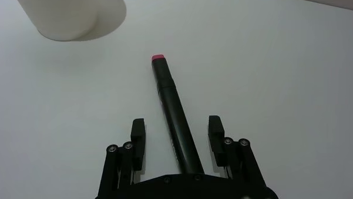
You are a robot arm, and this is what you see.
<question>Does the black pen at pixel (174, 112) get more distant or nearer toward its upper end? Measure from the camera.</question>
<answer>more distant</answer>
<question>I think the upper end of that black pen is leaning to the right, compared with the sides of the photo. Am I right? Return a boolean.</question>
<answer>false</answer>
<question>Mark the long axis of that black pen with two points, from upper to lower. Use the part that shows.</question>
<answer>(156, 54) and (193, 176)</answer>
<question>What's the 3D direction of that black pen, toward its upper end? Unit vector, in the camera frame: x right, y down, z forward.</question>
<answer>[-0.27, -0.82, 0.50]</answer>
